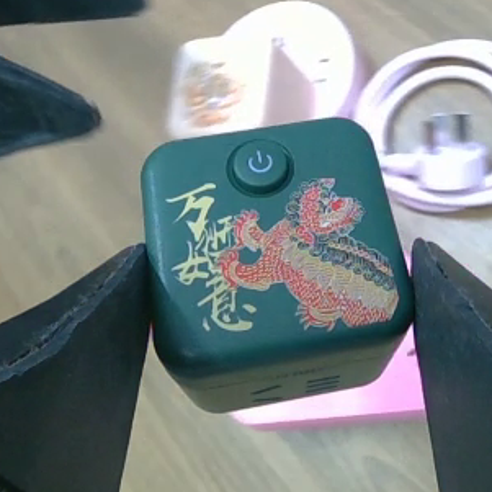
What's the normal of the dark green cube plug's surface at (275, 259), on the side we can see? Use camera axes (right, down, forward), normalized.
x=-0.04, y=-0.37, z=-0.93
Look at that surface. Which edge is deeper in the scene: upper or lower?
upper
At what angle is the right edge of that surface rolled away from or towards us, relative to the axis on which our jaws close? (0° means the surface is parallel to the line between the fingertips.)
3 deg away
